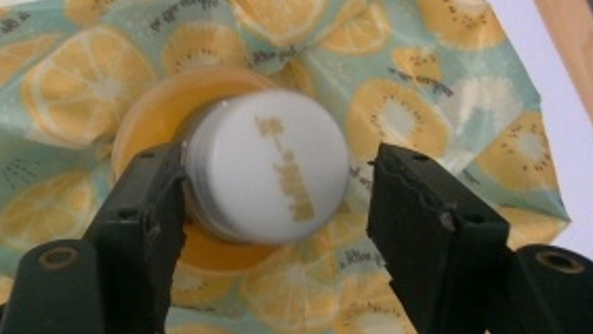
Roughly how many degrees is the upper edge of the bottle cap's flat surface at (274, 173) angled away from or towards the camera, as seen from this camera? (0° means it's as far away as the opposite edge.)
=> 0°
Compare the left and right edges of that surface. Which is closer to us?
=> the left edge
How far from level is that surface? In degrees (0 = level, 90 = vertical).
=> 5°
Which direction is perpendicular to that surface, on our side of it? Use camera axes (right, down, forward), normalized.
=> [0.31, -0.01, -0.95]
